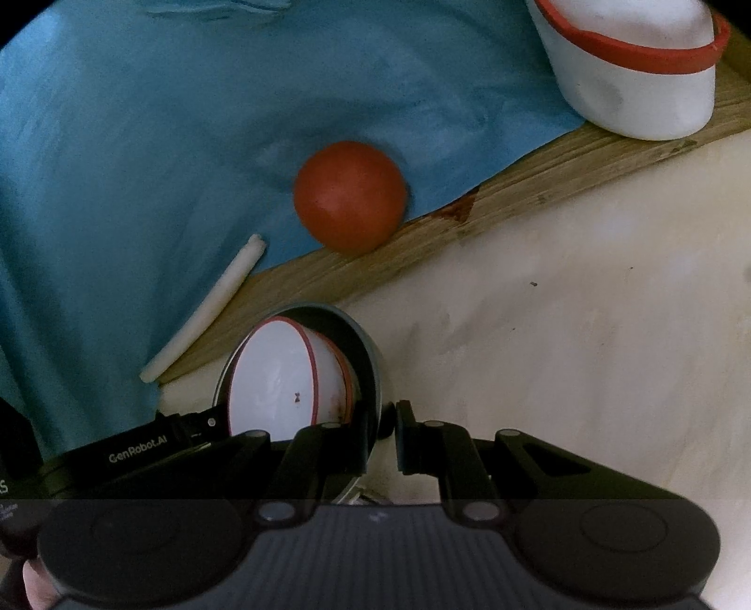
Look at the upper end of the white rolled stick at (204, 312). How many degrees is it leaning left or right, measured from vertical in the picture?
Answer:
right by 40 degrees
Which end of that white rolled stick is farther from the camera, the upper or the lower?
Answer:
the lower end
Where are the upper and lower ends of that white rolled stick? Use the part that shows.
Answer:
(267, 243) and (148, 386)
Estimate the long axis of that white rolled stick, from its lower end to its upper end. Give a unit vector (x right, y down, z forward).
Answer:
x=0.76, y=-0.60, z=-0.26
